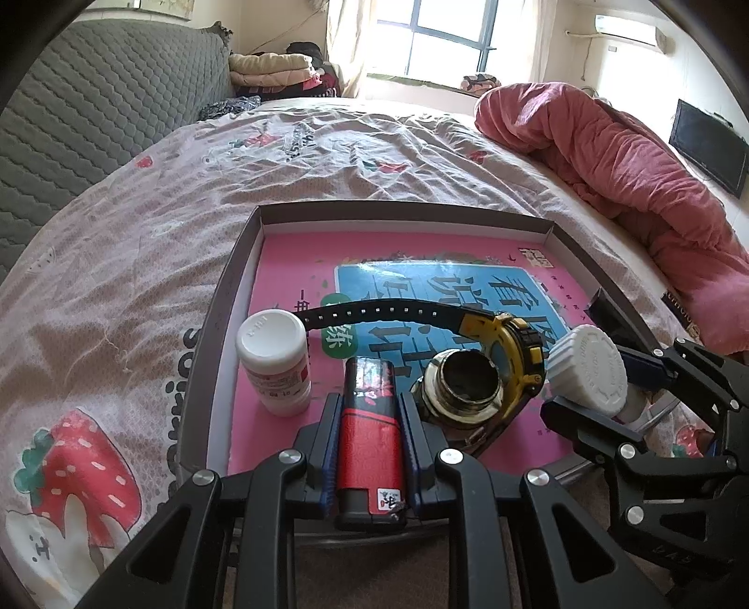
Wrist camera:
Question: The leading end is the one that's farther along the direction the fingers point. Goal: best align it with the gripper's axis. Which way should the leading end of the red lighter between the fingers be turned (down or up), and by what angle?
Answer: Turn it 23 deg down.

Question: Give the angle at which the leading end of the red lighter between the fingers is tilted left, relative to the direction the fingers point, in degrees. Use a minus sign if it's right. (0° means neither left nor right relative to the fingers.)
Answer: 1

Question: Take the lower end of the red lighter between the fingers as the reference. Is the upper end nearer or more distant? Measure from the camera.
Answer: More distant.

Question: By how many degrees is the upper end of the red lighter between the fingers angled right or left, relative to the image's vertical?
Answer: 1 deg left.

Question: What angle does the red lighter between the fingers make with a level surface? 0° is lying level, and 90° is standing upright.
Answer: 12 deg.

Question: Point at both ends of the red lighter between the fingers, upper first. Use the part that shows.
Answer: (x=367, y=356) and (x=371, y=532)

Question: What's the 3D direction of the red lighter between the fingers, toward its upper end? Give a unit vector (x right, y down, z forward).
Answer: [-0.03, -0.55, 0.83]

